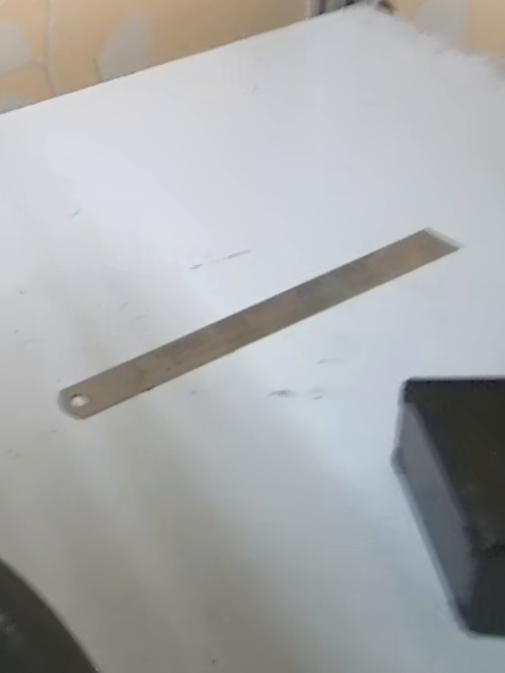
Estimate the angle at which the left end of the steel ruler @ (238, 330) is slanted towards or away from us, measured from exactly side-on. Towards by 31 deg.
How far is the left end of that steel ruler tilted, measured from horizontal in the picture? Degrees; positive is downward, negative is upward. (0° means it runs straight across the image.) 24
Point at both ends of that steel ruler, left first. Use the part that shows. (61, 409) and (449, 235)
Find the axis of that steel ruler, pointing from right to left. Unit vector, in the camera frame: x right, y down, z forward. x=-0.77, y=0.40, z=-0.50
